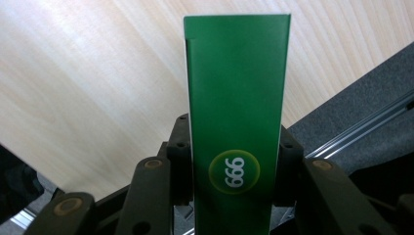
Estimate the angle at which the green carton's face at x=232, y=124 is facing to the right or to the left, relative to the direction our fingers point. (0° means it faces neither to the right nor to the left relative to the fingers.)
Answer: left by 1°
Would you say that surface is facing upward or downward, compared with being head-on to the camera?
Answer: down
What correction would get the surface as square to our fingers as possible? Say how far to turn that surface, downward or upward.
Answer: turn it up by 2°
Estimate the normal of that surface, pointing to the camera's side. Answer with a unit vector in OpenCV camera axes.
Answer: x=-0.01, y=0.34, z=-0.94
